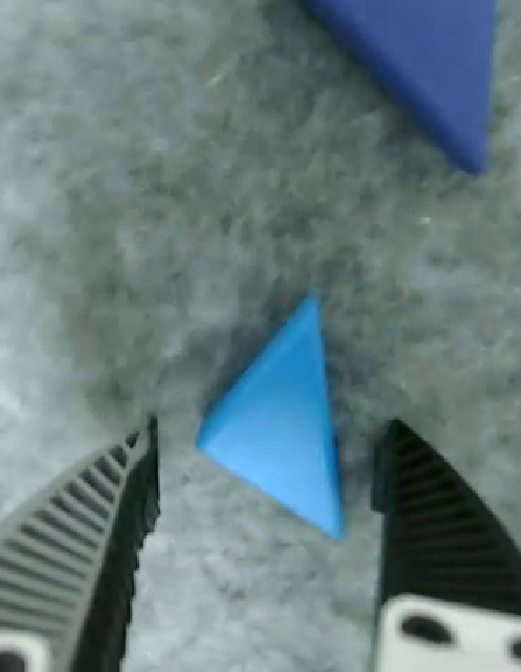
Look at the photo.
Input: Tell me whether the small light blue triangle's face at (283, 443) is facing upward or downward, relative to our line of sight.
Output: Down
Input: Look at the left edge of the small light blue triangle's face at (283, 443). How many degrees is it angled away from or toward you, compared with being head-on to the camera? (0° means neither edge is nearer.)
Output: 0°
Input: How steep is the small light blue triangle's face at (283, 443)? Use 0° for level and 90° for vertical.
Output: 3°
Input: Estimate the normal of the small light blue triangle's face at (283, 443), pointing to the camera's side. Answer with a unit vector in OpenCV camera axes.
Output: (-0.04, 0.32, -0.95)
